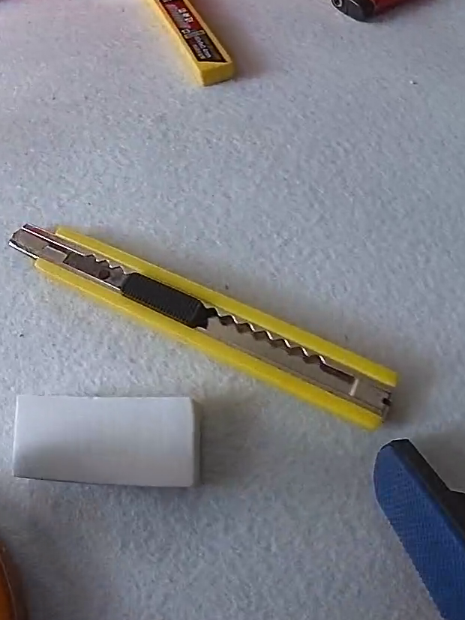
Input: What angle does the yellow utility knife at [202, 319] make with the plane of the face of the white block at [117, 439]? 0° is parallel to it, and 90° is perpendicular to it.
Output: 0 deg
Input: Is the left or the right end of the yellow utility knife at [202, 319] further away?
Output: left
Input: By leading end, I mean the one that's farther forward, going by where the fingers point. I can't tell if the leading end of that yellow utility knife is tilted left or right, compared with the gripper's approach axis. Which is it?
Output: left
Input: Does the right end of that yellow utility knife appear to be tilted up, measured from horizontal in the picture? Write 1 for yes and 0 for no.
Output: 0
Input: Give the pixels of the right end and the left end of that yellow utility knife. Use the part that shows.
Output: [390, 406] and [14, 231]
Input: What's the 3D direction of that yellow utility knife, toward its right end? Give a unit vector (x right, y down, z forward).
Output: (0.89, 0.40, -0.19)
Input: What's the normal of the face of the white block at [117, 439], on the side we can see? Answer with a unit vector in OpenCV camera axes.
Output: (-0.04, -0.37, -0.93)
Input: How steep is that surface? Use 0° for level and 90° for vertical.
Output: 1 deg
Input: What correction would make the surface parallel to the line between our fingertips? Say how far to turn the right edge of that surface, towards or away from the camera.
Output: turn it away from the camera by 8 deg
